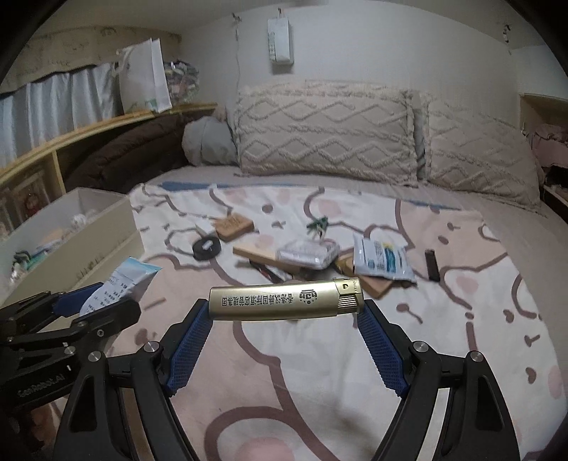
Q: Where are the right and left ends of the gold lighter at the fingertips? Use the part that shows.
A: (363, 295) and (208, 303)
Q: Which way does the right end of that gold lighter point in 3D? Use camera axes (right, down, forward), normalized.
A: x=1.00, y=-0.07, z=-0.05
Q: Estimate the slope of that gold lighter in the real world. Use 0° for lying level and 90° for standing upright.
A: 2°
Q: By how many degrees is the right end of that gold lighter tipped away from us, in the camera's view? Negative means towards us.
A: -4
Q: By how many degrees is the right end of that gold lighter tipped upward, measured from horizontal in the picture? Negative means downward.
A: 3
